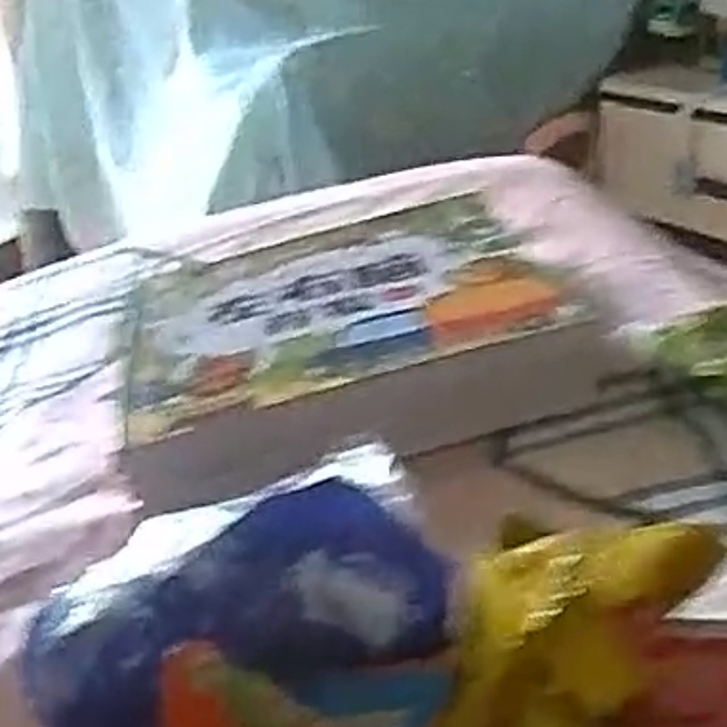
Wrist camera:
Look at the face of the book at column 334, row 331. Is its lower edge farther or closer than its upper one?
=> Closer
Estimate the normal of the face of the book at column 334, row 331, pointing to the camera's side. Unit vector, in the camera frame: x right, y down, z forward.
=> x=-0.18, y=-0.90, z=-0.39
